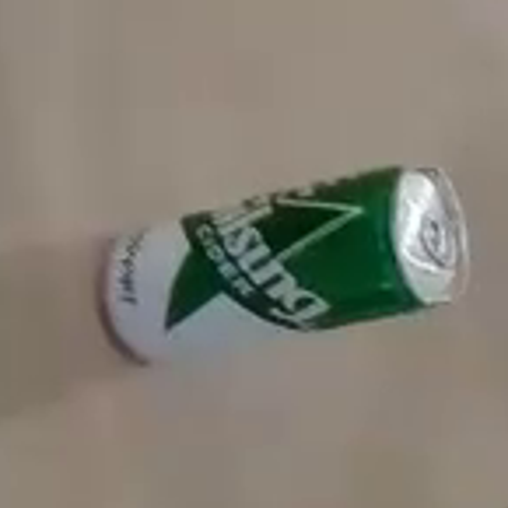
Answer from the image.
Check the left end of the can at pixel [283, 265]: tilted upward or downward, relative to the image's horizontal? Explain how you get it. Ends: left [102, 307]; right [464, 226]
Result: Down
